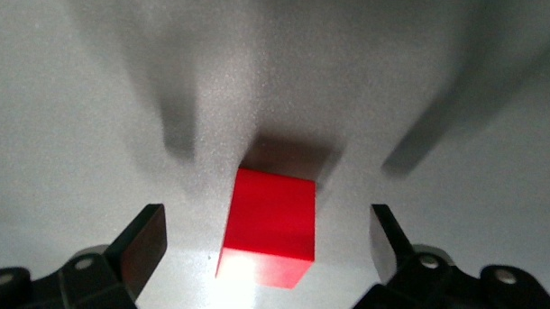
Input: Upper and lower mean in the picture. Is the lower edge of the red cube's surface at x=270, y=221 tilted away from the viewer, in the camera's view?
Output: no
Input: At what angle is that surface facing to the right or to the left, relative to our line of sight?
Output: 11 deg to the right
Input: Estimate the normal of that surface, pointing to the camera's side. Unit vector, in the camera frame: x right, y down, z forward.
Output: [0.19, -0.55, -0.82]
